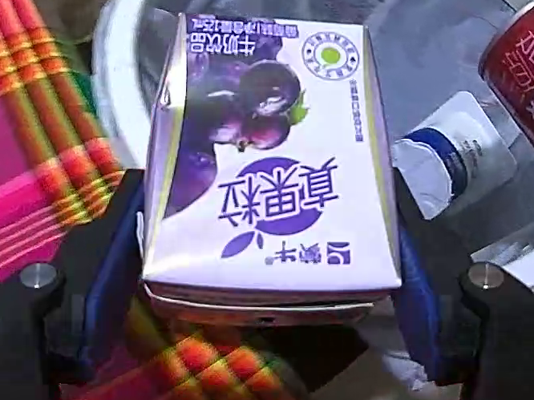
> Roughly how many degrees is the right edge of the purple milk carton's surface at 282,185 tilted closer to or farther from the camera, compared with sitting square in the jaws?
farther by 4 deg
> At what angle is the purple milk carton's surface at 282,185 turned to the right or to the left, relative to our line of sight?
right by 7 deg
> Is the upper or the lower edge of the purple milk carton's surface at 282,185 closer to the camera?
lower
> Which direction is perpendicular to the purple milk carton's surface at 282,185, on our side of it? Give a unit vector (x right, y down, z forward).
[0.09, -0.39, -0.92]
